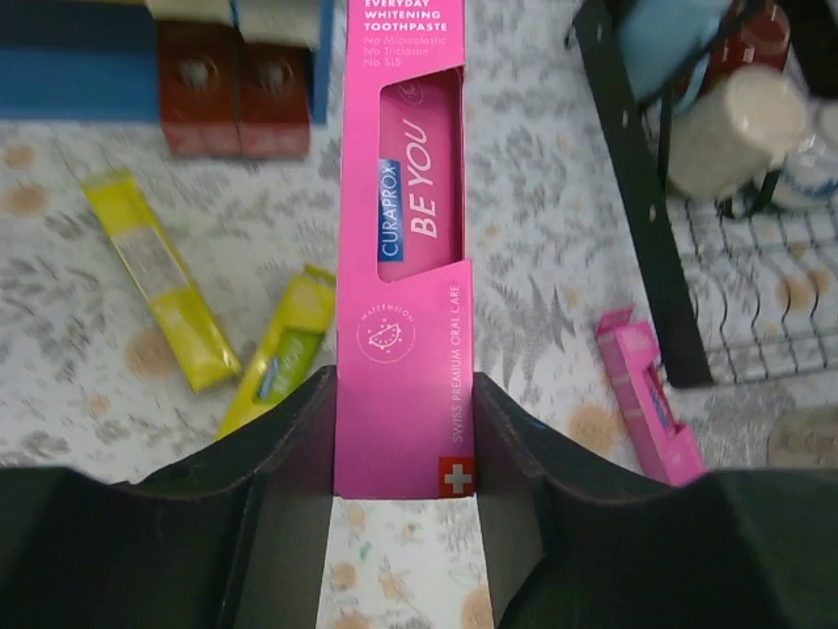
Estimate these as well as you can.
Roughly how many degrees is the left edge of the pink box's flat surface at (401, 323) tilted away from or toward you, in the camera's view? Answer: 1 degree toward
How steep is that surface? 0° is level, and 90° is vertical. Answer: 10 degrees
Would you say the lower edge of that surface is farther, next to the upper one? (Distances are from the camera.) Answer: no
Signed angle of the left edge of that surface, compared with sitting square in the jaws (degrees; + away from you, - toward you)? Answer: -2
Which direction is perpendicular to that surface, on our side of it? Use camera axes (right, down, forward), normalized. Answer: (0.04, -0.19, -0.98)
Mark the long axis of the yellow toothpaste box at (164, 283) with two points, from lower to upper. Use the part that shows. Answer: (221, 381) and (101, 173)
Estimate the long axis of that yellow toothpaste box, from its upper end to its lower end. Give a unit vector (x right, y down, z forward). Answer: (0.54, 0.84, -0.09)
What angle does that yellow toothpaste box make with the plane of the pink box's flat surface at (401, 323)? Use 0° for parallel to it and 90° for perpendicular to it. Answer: 3 degrees
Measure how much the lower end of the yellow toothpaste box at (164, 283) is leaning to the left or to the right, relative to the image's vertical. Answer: 30 degrees right
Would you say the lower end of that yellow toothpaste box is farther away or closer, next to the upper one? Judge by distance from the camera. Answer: closer
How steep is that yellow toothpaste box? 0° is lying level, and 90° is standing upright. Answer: 1 degree
